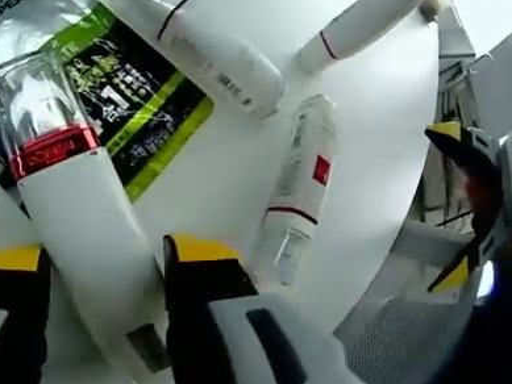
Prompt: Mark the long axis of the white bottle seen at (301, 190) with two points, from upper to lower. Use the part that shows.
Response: (320, 95) and (266, 281)

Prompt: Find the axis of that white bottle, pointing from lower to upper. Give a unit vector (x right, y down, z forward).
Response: [0.31, -0.93, 0.18]

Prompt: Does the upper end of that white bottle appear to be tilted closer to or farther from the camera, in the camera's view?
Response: Farther from the camera

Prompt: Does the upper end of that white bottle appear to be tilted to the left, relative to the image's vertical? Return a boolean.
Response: False

